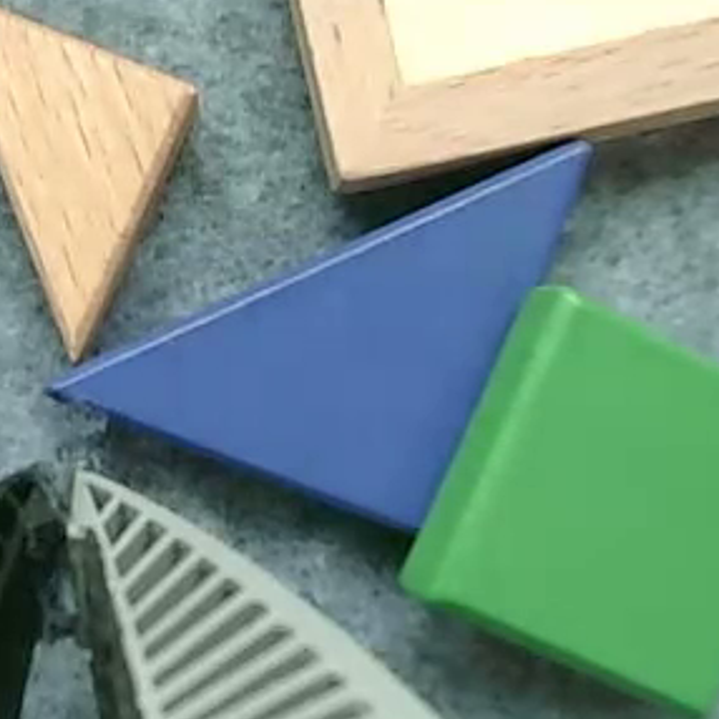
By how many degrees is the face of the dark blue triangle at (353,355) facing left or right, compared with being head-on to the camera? 8° right
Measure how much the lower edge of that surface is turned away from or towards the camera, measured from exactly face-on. 3° towards the camera
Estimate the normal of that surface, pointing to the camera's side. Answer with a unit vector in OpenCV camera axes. [0.14, -0.05, -0.99]
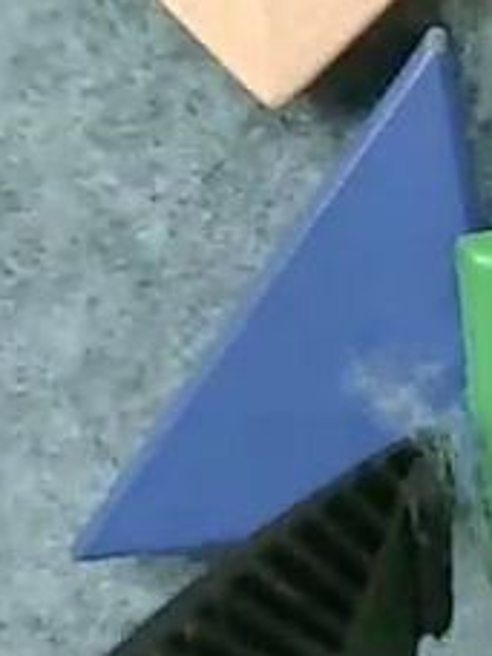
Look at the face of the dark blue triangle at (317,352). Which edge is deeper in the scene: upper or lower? The lower edge
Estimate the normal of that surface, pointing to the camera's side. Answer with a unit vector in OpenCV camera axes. [-0.26, 0.31, -0.92]
